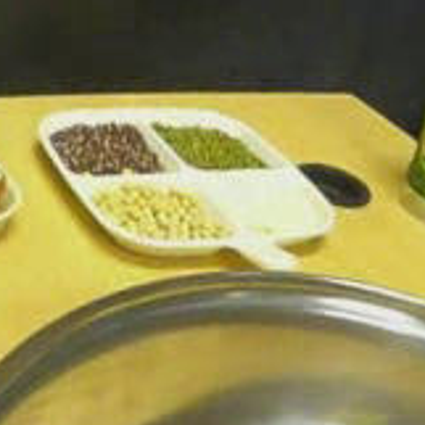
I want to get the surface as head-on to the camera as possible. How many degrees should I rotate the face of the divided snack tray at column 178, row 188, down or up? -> Turn it 59° down
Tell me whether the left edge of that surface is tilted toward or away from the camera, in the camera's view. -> Toward
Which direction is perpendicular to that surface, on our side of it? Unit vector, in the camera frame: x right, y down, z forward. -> [0.21, -0.83, -0.52]
